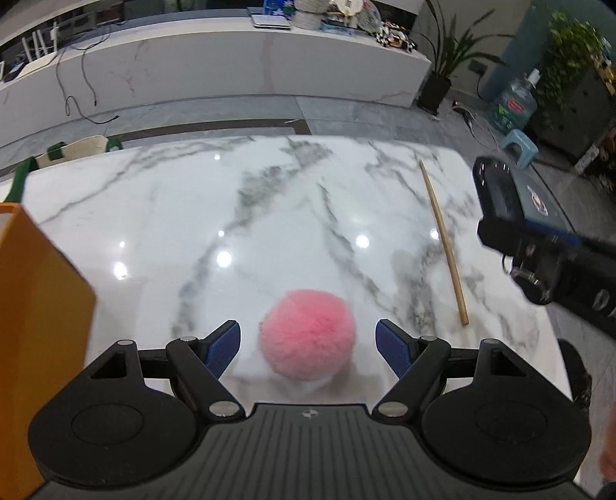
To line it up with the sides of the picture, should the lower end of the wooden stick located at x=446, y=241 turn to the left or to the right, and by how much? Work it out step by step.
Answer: Ends: lower x=464, y=326; upper x=419, y=159
Result: Turn it 15° left
